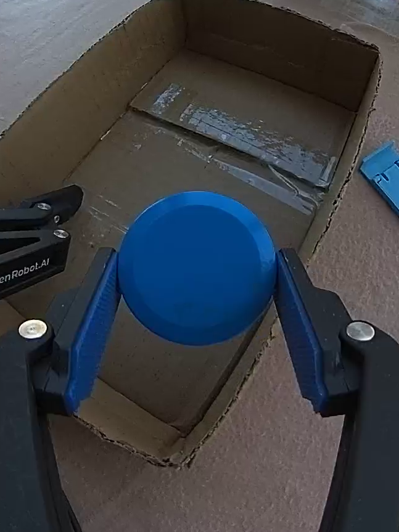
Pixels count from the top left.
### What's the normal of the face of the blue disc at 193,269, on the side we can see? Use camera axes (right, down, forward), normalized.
[0.00, -0.05, -1.00]

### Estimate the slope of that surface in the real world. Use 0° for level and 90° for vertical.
16 deg

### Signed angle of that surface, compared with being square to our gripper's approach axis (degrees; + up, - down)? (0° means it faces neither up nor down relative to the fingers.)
34

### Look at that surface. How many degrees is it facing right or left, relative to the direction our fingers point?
left by 1 deg

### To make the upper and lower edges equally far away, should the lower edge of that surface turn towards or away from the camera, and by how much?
turn it away from the camera by 2 deg

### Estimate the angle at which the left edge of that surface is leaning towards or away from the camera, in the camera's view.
away by 1 deg

